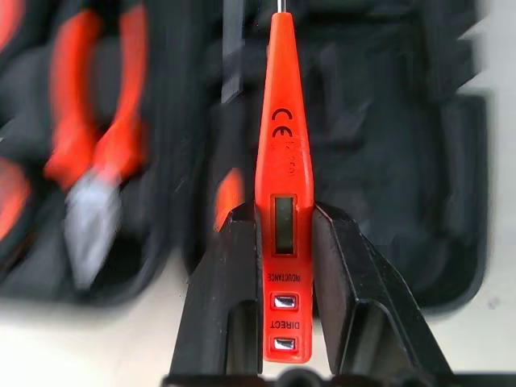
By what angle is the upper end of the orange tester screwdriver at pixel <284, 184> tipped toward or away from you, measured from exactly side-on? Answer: 0 deg
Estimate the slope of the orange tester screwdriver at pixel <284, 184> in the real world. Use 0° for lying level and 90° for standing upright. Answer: 8 deg
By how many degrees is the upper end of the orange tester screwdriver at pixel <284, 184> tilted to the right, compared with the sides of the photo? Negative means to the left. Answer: -2
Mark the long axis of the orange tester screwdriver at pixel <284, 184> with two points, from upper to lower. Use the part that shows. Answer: <278, 0> and <289, 363>
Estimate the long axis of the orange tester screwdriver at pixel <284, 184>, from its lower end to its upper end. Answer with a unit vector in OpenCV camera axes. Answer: [-0.03, -1.00, -0.02]
